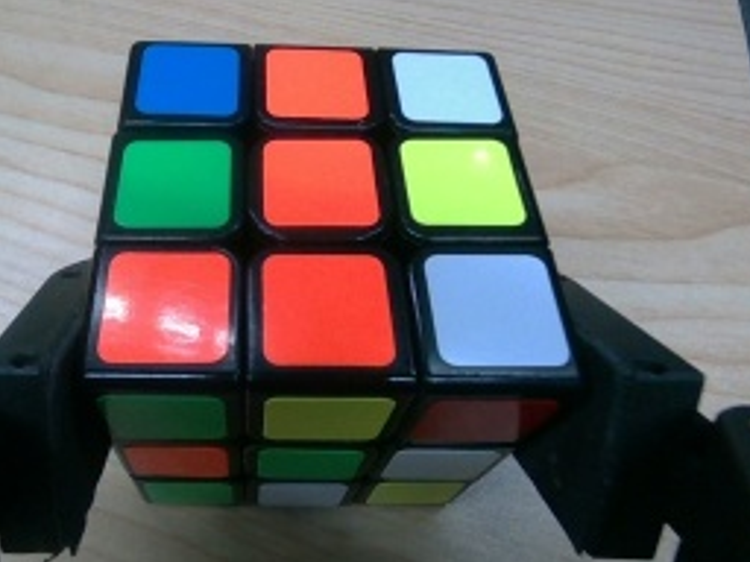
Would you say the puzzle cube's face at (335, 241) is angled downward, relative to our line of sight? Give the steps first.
Normal (right, down, forward): x=0.21, y=-0.46, z=-0.86
Result: No

